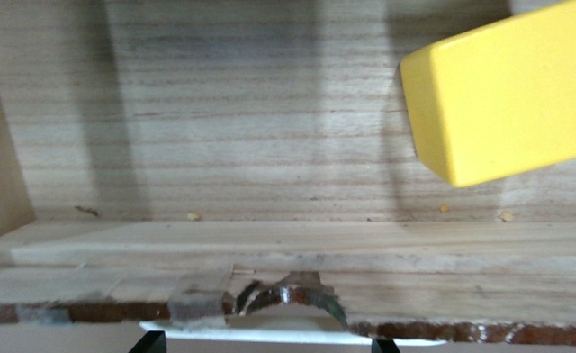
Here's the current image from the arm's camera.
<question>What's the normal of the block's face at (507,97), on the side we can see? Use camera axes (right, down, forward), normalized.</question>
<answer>(-0.11, 0.19, -0.98)</answer>
